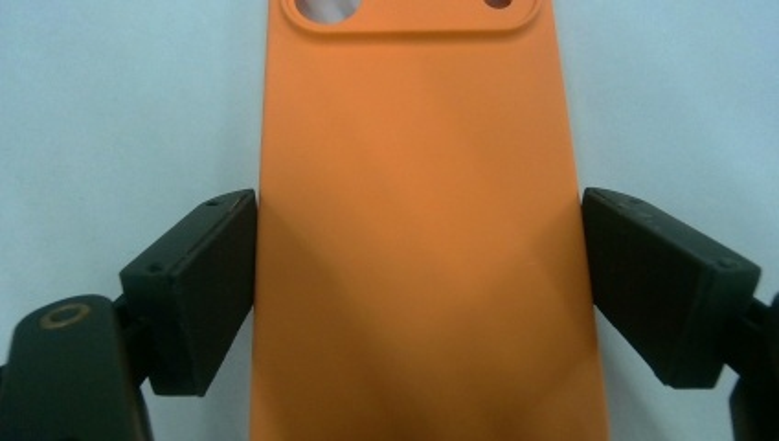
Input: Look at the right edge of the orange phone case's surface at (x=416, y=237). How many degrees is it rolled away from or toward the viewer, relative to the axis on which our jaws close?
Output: toward the viewer by 2°
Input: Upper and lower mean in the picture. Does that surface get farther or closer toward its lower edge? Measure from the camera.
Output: closer
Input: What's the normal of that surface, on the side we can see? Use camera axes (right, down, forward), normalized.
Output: x=-0.02, y=-0.21, z=-0.98
